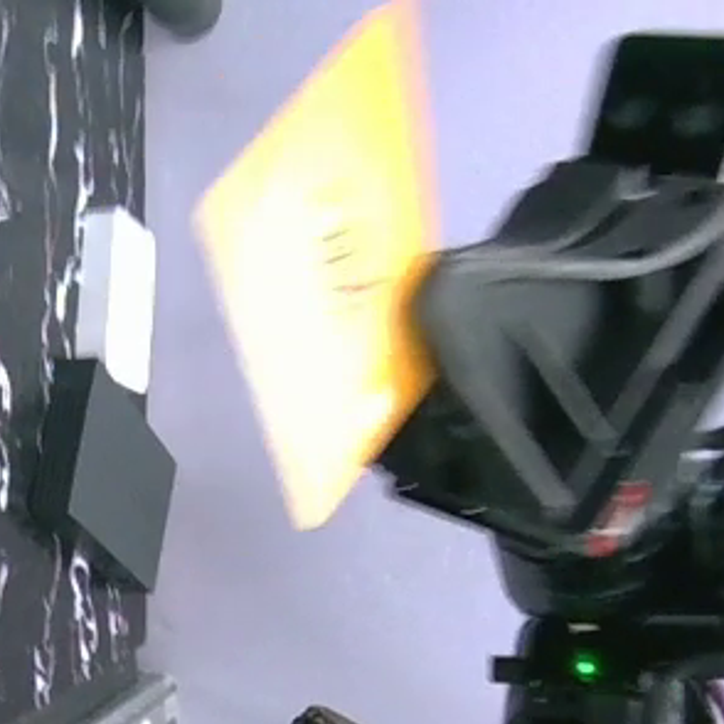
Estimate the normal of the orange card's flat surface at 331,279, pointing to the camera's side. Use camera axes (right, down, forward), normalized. [0.85, 0.23, -0.48]
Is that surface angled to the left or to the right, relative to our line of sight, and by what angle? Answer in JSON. {"direction": "right", "degrees": 58}
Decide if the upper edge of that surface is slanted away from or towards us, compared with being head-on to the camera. Towards.
